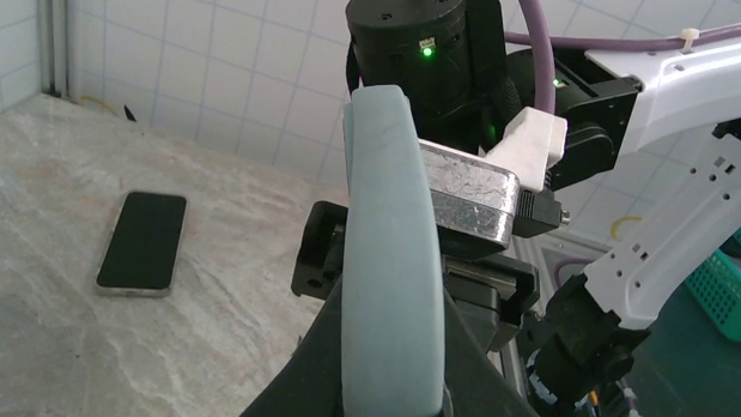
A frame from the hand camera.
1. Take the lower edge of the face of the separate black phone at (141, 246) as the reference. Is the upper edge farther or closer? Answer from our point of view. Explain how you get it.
Normal (right, down, forward): [0.28, -0.73, -0.62]
Result: farther
